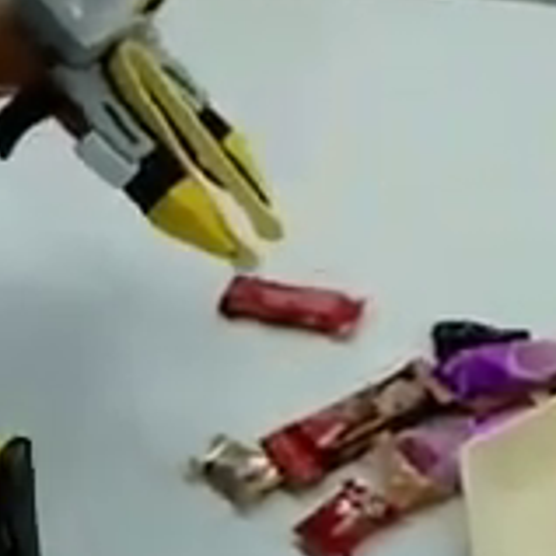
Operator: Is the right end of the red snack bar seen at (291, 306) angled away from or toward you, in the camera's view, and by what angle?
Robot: 22° toward
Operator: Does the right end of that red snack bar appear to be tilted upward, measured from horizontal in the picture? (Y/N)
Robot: N
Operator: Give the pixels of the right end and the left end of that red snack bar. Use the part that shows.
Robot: (363, 317) and (220, 293)
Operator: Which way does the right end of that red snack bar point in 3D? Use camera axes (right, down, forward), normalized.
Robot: x=0.91, y=0.14, z=-0.40
